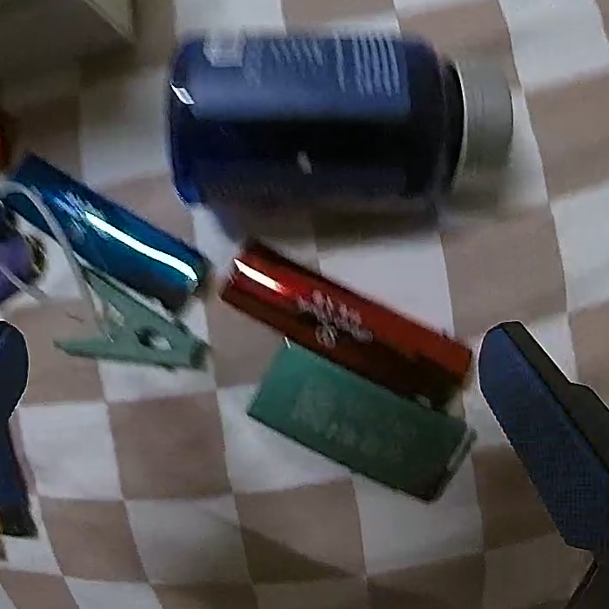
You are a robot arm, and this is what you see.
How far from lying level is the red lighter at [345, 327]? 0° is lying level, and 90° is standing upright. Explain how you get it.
Ends: left [229, 267]; right [463, 384]
Axis, right to left (right, down, forward): (-0.88, -0.46, 0.06)
Up: (-0.09, 0.09, -0.99)
Result: 1°

